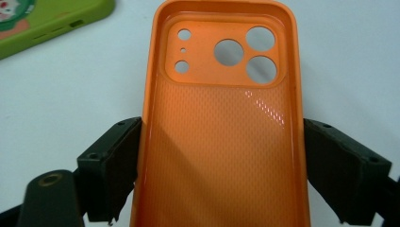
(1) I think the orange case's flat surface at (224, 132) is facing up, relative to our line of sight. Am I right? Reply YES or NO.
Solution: YES
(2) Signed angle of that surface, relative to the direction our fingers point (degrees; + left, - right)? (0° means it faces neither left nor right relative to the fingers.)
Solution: 1
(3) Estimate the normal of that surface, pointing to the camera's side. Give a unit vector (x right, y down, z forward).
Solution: [0.00, -0.24, -0.97]
